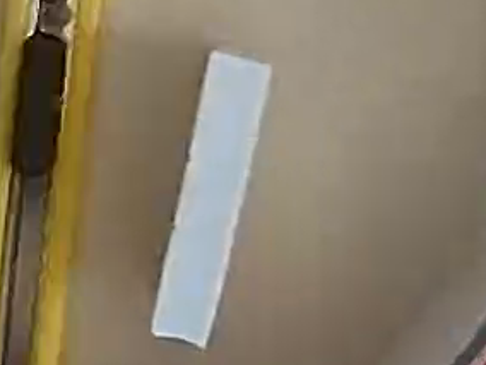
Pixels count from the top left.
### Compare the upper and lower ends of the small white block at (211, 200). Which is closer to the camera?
Upper

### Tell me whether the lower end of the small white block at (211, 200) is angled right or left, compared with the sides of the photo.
Left

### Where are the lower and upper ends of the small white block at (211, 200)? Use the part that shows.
(179, 344) and (241, 55)

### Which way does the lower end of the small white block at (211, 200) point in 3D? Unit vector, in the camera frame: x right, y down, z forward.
x=-0.20, y=0.96, z=0.19

